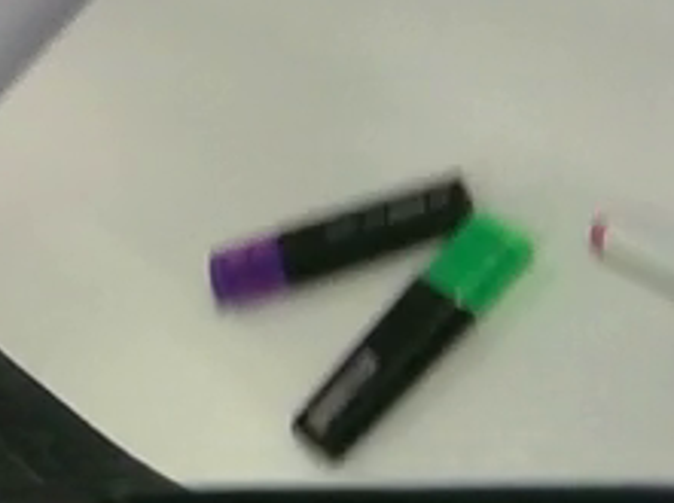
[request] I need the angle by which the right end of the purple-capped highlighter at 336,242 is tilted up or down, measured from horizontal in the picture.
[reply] Up by 18°.
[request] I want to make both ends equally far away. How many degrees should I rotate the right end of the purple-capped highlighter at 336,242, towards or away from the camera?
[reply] Turn it away from the camera by 14°.
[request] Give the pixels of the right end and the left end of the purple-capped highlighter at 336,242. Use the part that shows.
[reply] 471,197 and 209,284
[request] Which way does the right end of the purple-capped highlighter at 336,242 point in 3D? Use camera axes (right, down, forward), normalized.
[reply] (0.91, -0.33, -0.23)
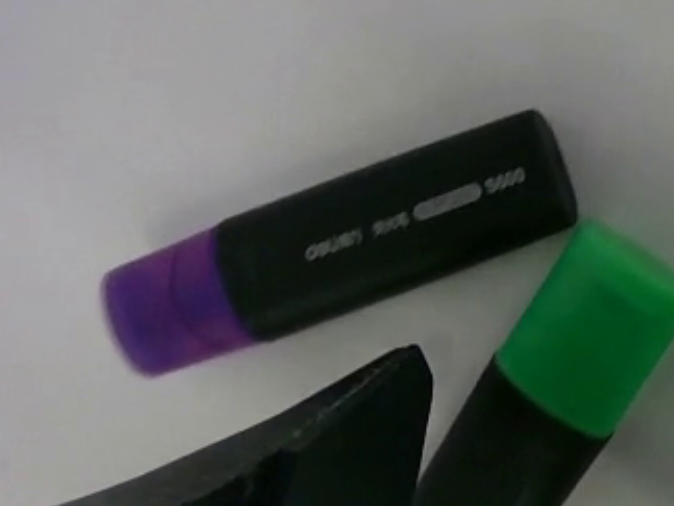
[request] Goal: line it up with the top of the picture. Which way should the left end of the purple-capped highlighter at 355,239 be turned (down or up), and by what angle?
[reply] Turn it up by 22°.
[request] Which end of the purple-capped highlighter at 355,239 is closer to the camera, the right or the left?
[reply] The right end.
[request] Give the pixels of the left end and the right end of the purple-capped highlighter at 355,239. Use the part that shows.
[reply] 112,337 and 563,156
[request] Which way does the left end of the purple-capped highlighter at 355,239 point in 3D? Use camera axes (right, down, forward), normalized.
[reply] (-0.79, 0.33, 0.52)
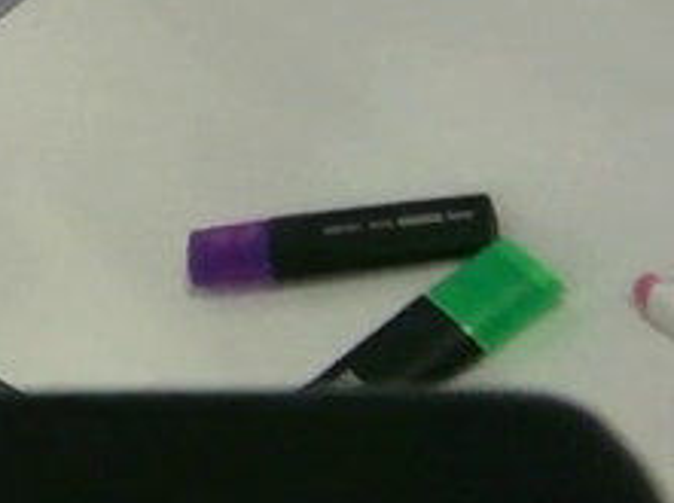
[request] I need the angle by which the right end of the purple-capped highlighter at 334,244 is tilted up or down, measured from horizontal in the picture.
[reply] Up by 7°.
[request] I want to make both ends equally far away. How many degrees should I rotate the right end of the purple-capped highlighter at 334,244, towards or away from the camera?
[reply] Turn it away from the camera by 15°.
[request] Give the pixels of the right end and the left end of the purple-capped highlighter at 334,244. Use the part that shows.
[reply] 497,222 and 186,263
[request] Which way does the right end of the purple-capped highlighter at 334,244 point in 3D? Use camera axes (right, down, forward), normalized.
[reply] (0.95, -0.17, -0.25)
